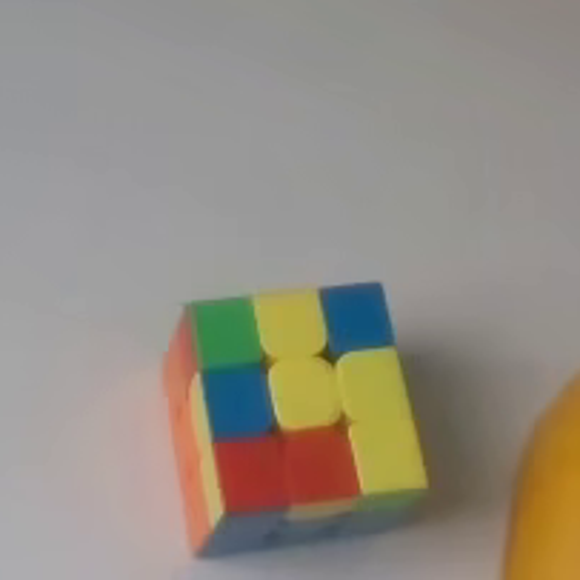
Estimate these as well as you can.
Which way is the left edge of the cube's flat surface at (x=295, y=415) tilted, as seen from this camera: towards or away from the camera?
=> Towards the camera
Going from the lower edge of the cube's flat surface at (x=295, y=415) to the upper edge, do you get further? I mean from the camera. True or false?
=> True
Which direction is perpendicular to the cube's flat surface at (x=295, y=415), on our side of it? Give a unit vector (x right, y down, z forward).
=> x=0.22, y=-0.29, z=-0.93
